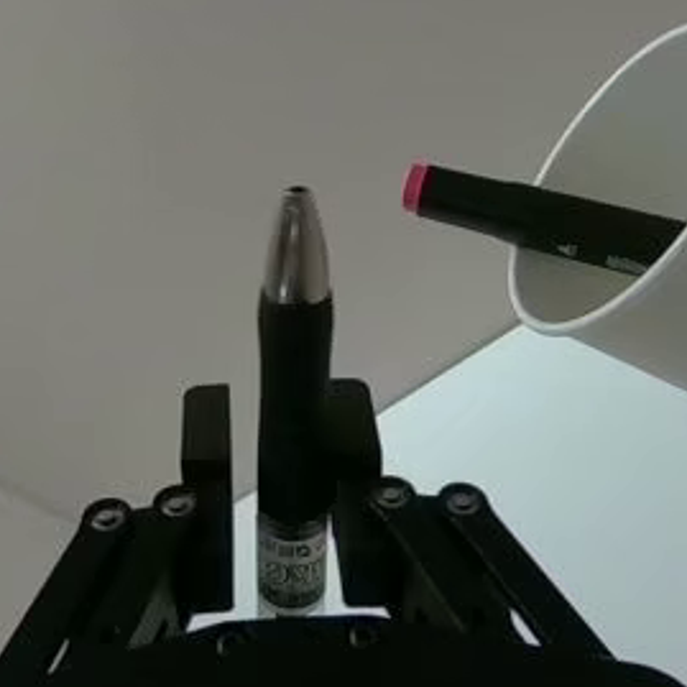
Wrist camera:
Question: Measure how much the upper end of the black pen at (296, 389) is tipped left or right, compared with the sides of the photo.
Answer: 0°

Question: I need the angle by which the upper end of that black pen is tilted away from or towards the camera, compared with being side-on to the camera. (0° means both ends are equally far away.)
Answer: 27° towards

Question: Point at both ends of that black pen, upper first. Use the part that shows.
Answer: (294, 187) and (297, 612)

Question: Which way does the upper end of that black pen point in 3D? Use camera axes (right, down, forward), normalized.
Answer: [0.01, -0.91, -0.40]

